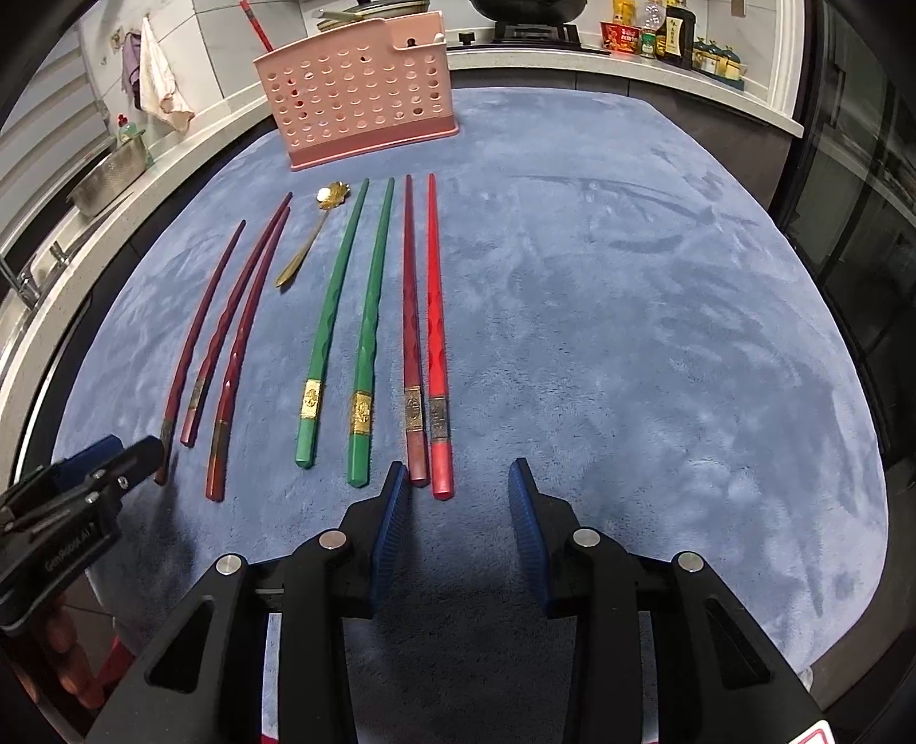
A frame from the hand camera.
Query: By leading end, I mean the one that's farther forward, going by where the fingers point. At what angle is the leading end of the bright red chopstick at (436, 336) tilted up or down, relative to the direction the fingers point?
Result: 44° up
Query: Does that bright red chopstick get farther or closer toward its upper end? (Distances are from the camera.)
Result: farther
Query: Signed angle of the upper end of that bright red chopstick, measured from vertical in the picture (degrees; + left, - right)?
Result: 2
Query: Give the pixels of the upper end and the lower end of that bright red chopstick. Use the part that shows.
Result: (431, 173) and (444, 499)
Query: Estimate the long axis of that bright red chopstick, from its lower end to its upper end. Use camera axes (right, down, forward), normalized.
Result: x=-0.07, y=-0.84, z=0.55
